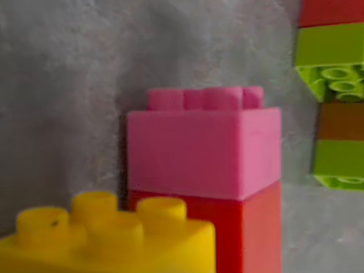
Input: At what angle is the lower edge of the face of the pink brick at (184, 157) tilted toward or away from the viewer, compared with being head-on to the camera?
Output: 8° away from the viewer
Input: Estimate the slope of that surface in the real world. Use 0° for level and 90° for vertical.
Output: 88°
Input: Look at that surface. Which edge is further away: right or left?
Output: the left edge
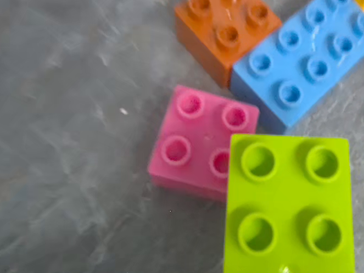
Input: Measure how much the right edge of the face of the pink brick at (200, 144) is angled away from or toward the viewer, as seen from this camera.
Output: 1° toward the viewer
